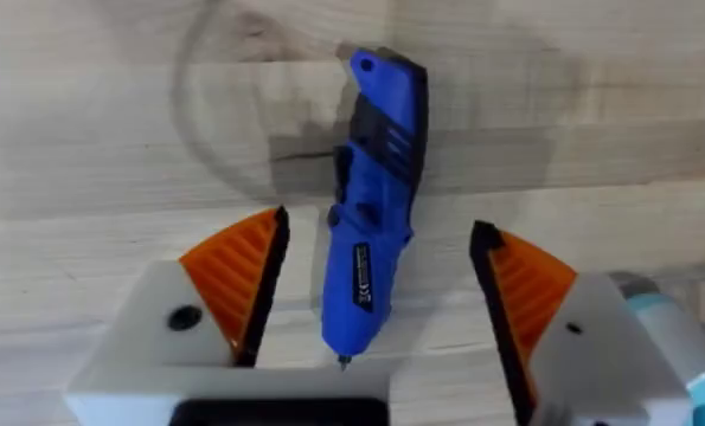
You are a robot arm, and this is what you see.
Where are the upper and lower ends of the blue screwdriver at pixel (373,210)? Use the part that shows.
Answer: (405,53) and (340,368)
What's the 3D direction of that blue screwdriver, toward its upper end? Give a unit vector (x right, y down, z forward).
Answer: (0.17, -0.92, -0.36)
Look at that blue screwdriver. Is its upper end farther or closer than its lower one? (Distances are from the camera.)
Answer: Closer.
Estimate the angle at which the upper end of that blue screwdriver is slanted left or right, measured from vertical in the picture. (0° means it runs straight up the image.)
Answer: 12° right.
